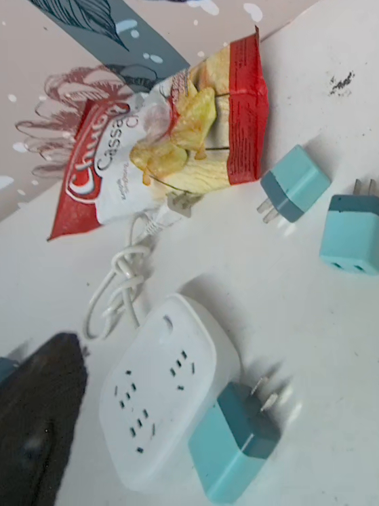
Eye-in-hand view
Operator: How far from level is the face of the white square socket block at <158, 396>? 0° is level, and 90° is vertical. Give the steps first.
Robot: Normal (right, down, forward): (-0.69, -0.37, -0.62)
Up: (-0.70, -0.38, -0.61)
Result: 1 degree
